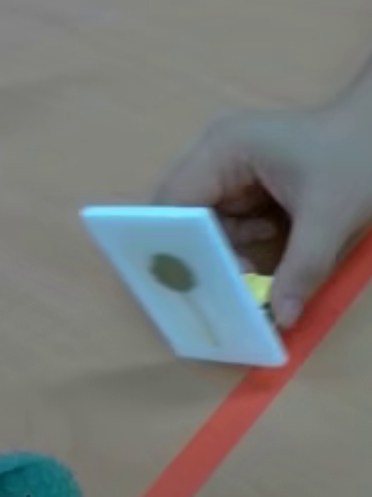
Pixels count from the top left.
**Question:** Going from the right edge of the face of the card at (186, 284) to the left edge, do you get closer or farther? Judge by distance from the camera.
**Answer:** Farther

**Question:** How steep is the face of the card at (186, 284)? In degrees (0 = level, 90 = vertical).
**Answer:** 89°

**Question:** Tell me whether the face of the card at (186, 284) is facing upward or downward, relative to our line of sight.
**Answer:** Down

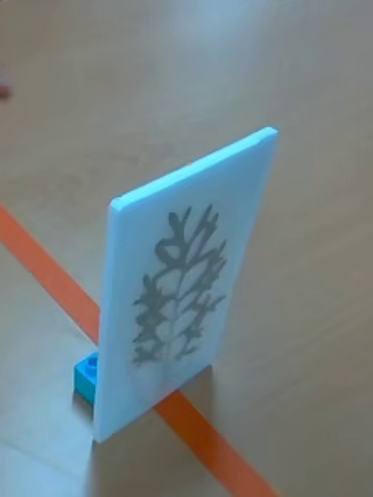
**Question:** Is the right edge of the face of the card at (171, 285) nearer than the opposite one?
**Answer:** No

